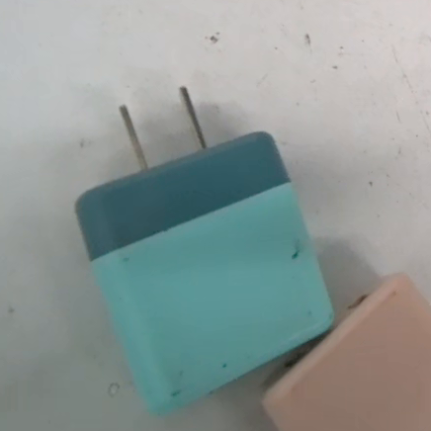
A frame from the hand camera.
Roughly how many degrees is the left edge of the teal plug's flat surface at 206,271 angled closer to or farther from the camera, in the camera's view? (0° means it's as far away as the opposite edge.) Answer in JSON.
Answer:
{"direction": "closer", "degrees": 7}
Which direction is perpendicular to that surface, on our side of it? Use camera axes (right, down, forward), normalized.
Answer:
(0.13, -0.05, -0.99)
